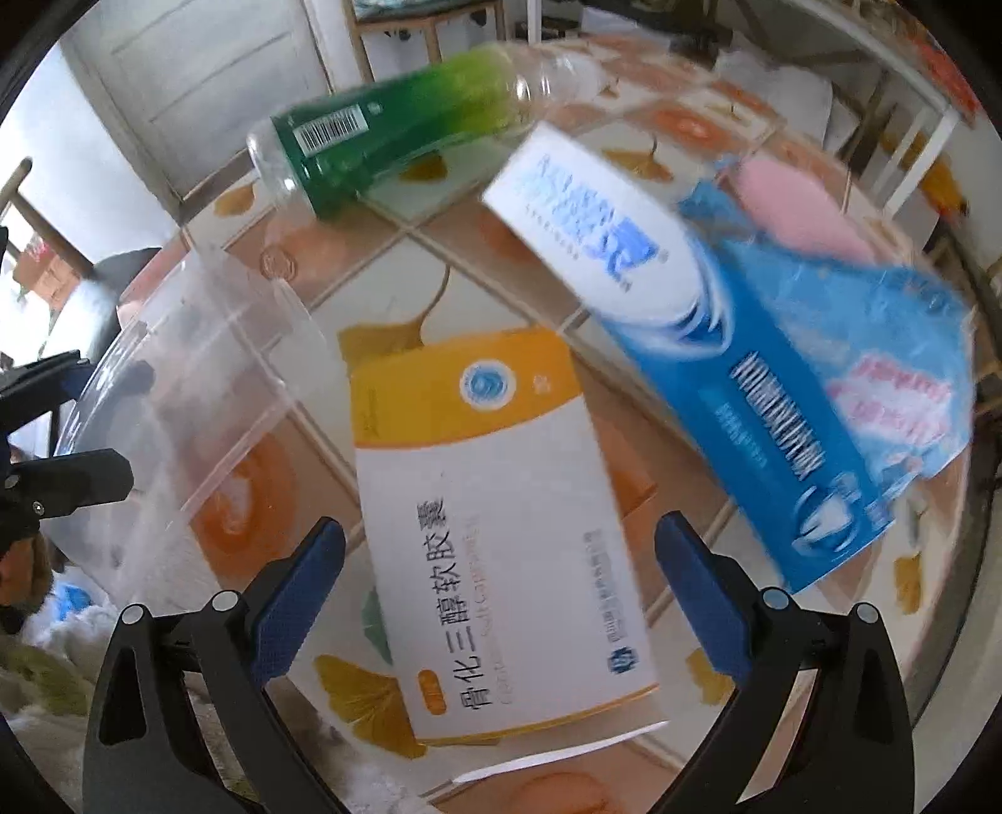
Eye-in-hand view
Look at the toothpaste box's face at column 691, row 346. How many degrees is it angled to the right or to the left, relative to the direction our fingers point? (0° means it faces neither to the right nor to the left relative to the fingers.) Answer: Left by 37°.
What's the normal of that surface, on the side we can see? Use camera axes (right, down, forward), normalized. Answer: (-0.59, 0.08, -0.80)
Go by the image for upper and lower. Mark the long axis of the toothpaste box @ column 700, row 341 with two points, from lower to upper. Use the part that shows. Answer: column 831, row 570 and column 514, row 150
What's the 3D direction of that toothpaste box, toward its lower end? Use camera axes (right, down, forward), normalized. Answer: (0.51, 0.81, -0.29)
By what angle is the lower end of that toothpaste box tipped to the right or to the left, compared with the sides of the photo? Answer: Right by 37°.
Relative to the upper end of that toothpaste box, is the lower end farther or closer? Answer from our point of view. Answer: Closer.
